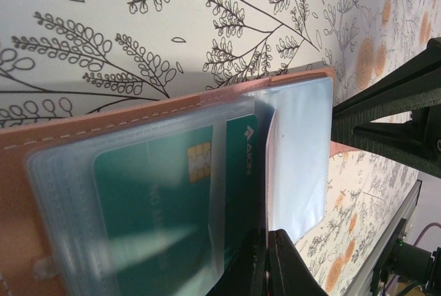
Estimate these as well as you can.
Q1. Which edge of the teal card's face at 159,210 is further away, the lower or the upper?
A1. Lower

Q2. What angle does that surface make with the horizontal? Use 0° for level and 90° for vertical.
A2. 0°

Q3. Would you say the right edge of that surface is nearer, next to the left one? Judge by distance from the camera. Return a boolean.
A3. False

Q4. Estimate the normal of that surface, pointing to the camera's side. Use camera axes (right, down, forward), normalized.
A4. x=0.68, y=0.22, z=-0.70

